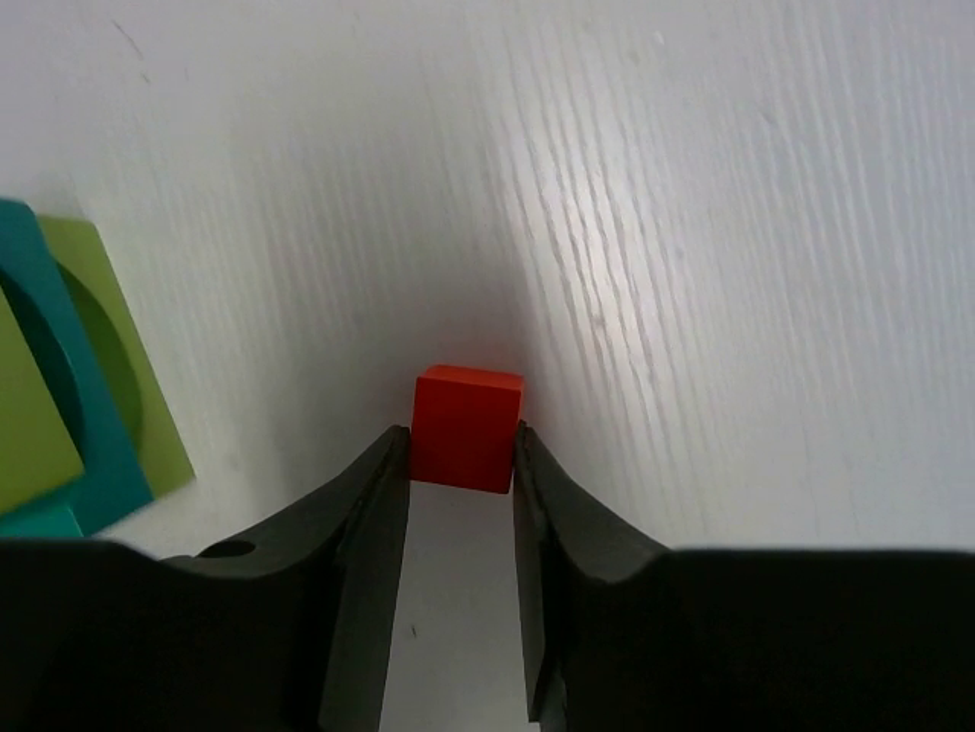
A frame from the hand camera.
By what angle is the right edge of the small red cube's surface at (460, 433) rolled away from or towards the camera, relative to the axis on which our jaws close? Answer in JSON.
{"direction": "towards", "degrees": 6}
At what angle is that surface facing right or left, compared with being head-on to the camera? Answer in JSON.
{"direction": "left", "degrees": 9}
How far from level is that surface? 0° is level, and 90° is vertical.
7°
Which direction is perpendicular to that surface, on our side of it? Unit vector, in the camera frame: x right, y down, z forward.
(-0.11, 0.03, -0.99)
